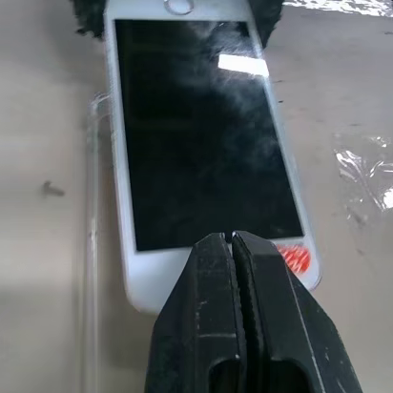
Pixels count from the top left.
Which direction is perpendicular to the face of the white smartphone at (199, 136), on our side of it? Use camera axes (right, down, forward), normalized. x=0.18, y=-0.45, z=-0.88
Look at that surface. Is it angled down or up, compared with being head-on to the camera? up
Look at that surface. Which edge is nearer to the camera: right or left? the left edge
